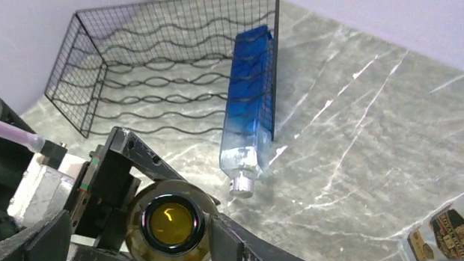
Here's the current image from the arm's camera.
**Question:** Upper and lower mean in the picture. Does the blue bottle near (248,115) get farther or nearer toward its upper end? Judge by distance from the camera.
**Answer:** Farther.

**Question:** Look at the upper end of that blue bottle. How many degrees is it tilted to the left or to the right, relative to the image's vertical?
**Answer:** Right by 6 degrees.

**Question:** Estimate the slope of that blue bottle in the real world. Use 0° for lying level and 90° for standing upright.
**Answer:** 4 degrees.

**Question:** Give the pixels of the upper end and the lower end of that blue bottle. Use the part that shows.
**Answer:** (257,25) and (239,197)

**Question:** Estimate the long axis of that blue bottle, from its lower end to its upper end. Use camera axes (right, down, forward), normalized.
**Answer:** (0.09, -0.88, 0.47)

